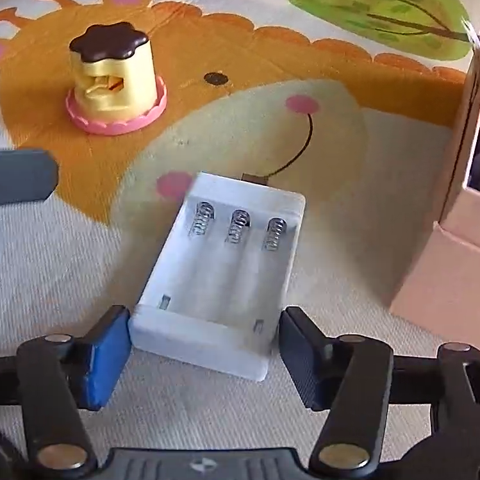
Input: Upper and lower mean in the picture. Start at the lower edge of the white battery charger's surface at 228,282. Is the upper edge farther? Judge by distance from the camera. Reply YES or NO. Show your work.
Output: Normal (right, down, forward): [0.02, -0.59, -0.81]
Result: YES
